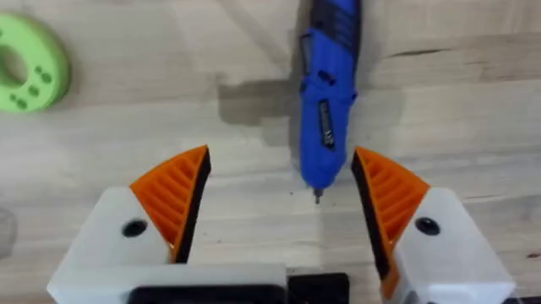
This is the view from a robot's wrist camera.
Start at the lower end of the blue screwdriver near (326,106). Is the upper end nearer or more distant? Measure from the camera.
nearer
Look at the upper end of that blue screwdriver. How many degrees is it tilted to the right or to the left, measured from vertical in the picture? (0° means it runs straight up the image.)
right by 4°
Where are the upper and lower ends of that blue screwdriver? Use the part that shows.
(333,0) and (318,203)
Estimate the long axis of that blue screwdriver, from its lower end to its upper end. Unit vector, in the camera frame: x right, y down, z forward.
x=0.01, y=-0.94, z=-0.34
